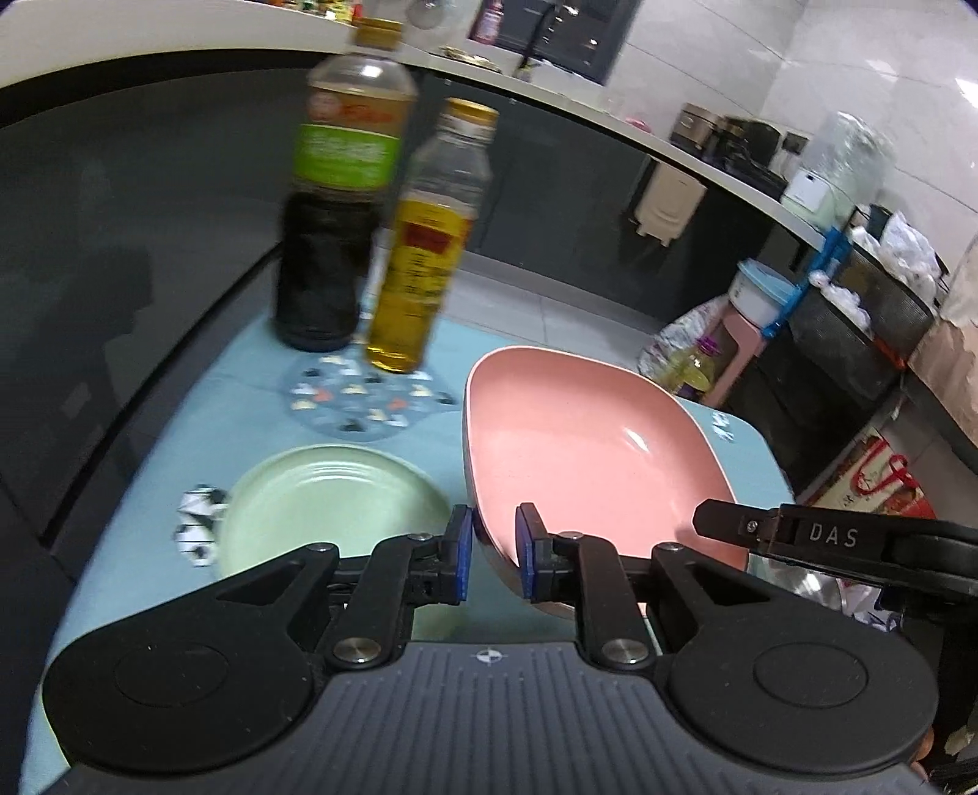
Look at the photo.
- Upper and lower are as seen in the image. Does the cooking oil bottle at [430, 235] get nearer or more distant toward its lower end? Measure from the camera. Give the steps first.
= Ends: lower [392, 371]; upper [473, 103]
Axis, upper to lower (right, down, forward): x=-0.32, y=0.77, z=0.55
Result: More distant
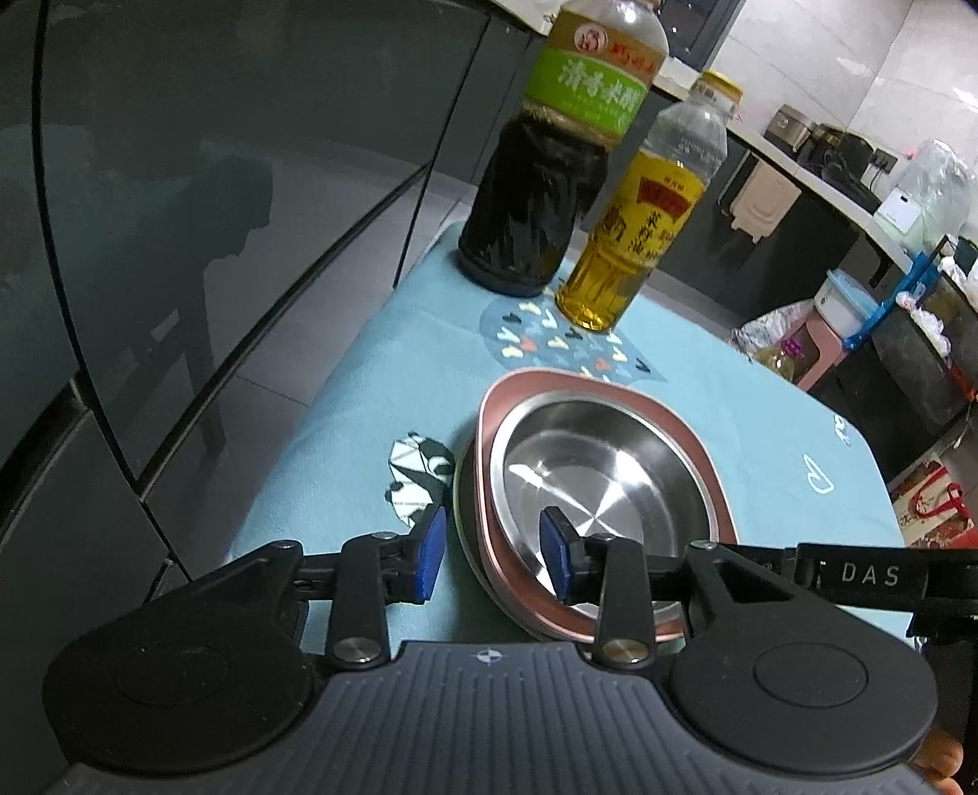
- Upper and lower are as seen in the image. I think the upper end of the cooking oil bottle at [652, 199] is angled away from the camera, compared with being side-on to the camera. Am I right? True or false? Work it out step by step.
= Ends: upper [723, 76]; lower [577, 325]
Axis, lower to upper (right, down, forward): x=0.36, y=-0.67, z=-0.65
Result: False
